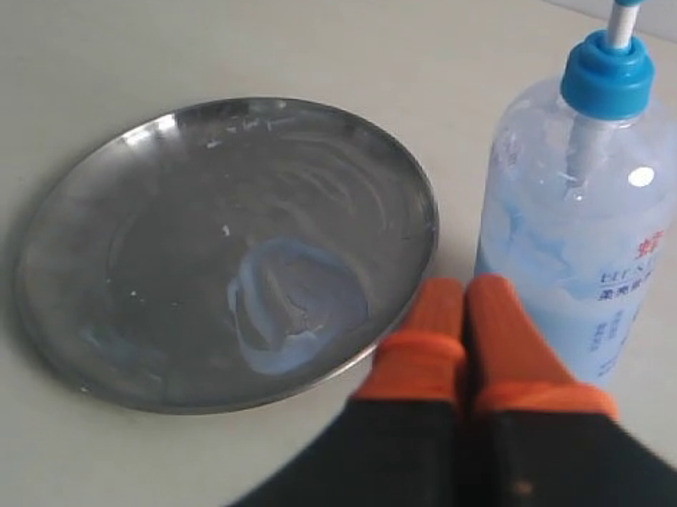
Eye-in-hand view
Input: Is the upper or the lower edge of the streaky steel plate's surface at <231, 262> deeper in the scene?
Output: Upper.
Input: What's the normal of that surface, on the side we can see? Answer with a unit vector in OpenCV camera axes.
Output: [-0.04, -0.62, -0.78]
